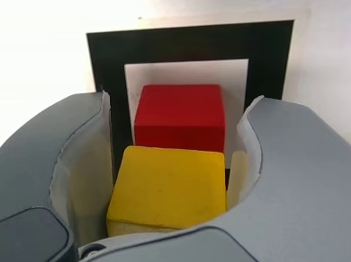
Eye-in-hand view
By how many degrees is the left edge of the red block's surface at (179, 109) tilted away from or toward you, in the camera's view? 0 degrees
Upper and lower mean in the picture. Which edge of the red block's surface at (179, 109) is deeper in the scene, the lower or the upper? upper
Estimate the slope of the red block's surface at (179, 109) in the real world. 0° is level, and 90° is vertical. 90 degrees
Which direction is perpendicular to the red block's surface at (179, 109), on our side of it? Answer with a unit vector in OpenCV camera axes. (-0.01, -0.82, -0.57)
